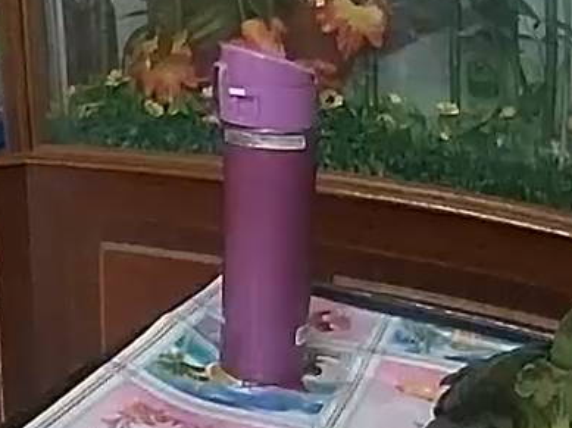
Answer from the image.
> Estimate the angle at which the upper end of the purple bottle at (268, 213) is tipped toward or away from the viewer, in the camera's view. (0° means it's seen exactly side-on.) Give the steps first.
Ends: upper (261, 42); lower (264, 385)
Axis, lower to upper (right, down, forward): [0.03, -0.97, -0.24]
Result: 14 degrees toward
